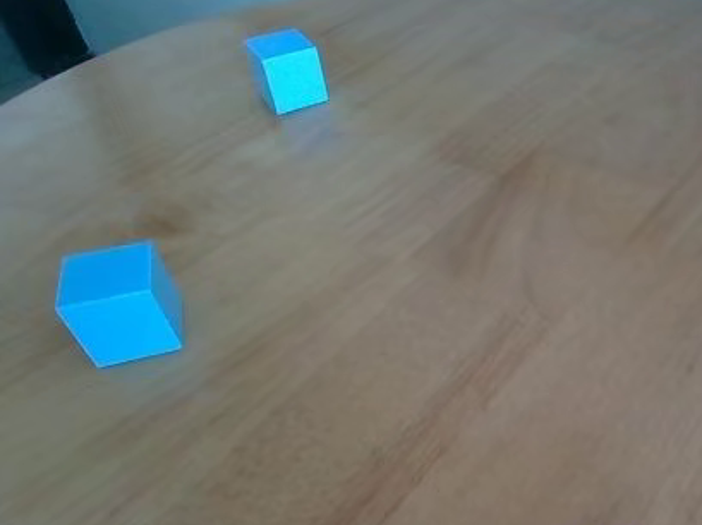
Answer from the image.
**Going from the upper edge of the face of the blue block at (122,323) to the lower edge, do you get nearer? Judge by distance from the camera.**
no

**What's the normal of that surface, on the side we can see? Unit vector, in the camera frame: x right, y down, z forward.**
(0.20, 0.59, -0.78)

